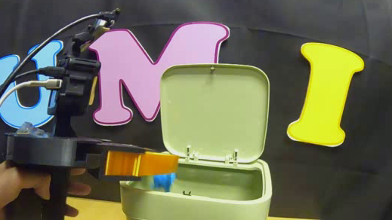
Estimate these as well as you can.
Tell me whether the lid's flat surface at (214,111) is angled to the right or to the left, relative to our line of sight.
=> To the left.
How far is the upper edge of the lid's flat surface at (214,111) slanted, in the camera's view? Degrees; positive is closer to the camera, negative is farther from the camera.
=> 6
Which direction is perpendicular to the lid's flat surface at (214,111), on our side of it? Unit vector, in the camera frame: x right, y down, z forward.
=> x=-0.25, y=0.10, z=-0.96
